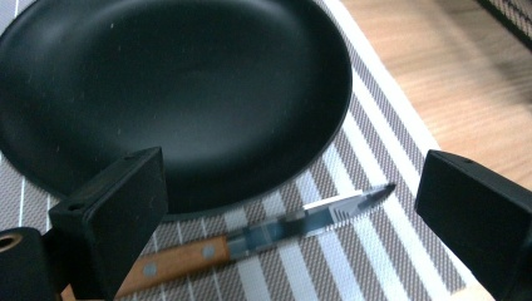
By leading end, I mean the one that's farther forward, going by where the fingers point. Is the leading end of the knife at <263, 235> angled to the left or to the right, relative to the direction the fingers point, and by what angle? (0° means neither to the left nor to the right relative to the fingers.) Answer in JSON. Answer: {"direction": "right", "degrees": 68}
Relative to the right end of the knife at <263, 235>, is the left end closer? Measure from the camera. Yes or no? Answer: yes
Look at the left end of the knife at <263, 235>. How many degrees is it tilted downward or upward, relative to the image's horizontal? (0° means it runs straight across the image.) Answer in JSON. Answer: {"direction": "down", "degrees": 19}
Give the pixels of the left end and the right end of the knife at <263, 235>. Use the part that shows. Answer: <115, 284> and <396, 190>
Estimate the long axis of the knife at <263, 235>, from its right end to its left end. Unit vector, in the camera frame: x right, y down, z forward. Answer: [-0.92, 0.22, -0.32]
